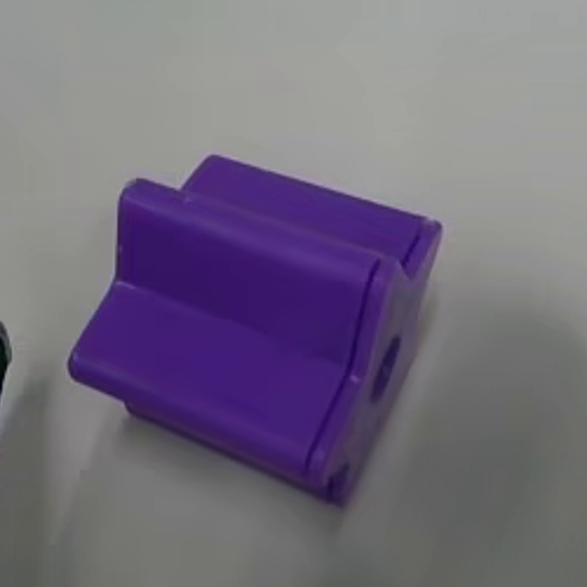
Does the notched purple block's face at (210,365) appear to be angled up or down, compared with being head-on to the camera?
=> Up
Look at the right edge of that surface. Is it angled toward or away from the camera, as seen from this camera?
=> Toward
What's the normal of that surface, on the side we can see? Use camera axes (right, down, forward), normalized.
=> [-0.12, -0.53, -0.84]
